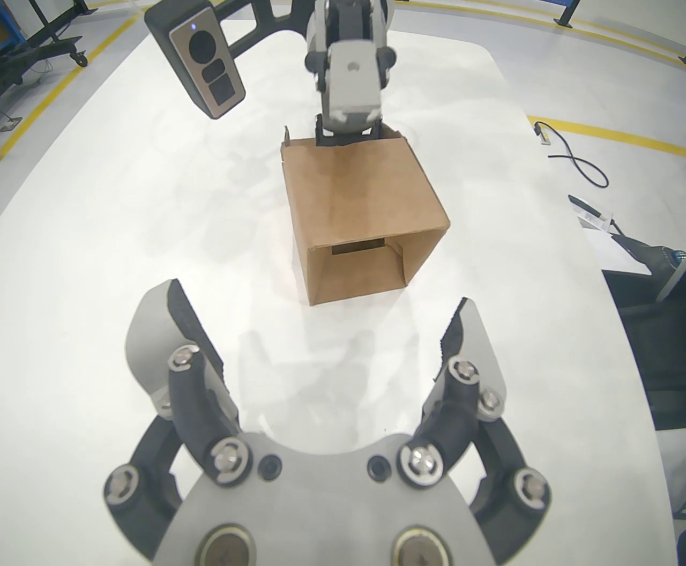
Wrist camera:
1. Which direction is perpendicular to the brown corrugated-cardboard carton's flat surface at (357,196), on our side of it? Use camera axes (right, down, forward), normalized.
[0.06, -0.46, -0.89]
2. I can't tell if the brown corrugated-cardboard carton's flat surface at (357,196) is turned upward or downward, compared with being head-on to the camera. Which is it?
up
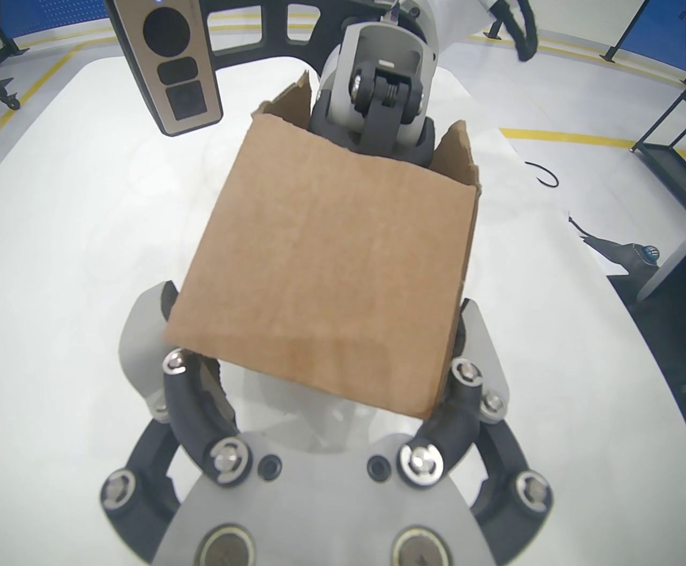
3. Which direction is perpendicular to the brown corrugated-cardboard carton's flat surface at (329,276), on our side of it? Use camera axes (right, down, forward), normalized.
[0.12, -0.17, -0.98]
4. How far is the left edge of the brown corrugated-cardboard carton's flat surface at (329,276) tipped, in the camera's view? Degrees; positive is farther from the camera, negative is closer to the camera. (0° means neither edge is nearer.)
-4
